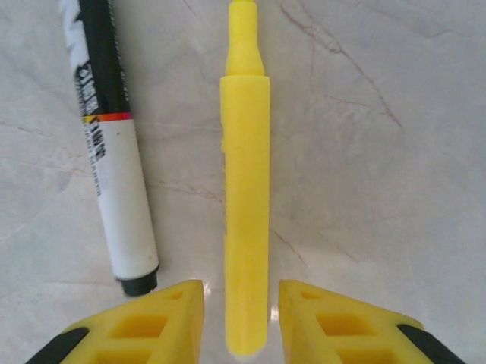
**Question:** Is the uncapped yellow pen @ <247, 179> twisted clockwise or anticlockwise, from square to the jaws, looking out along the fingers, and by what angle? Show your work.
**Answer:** Ends: upper <244, 0>; lower <250, 356>
Axis, lower to upper (right, down, forward): [-0.02, -0.98, -0.22]
Fingers: [-0.02, -0.44, 0.90]
Result: 1° anticlockwise.

